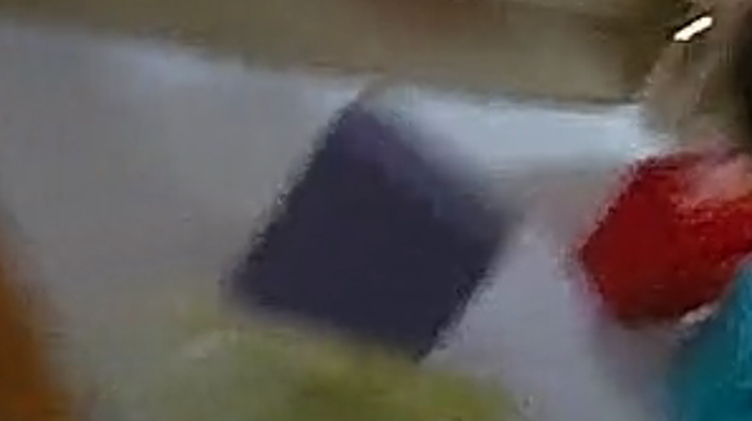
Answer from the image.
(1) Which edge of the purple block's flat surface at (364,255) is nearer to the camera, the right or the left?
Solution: Right
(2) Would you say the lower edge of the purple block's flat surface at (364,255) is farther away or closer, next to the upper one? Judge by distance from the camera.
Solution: Farther away
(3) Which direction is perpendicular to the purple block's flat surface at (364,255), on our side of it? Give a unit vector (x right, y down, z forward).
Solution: [-0.22, 0.35, -0.91]
